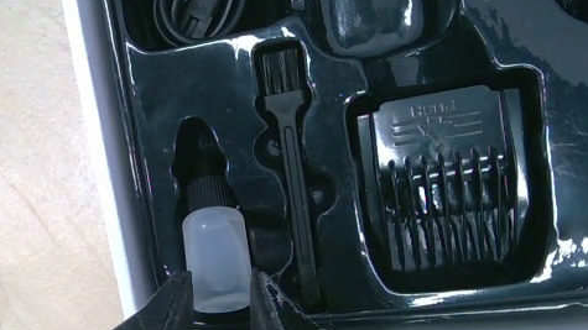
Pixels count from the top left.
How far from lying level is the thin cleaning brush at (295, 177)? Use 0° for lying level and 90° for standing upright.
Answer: 2 deg
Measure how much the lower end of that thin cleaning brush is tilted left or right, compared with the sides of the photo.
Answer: 7 deg right
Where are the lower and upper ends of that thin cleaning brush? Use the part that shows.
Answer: (311, 305) and (278, 45)
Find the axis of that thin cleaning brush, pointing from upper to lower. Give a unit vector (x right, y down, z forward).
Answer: (0.13, 0.99, -0.01)
